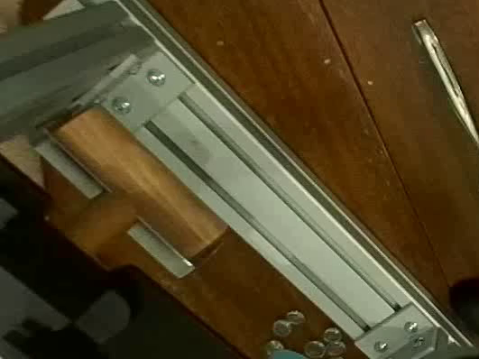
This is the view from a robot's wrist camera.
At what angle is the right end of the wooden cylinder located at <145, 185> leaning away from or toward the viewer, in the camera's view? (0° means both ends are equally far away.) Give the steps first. Ends: right <209, 245>; left <73, 118>
Axis, left to right (right, down, forward): [0.65, 0.75, 0.08]
Result: 1° away
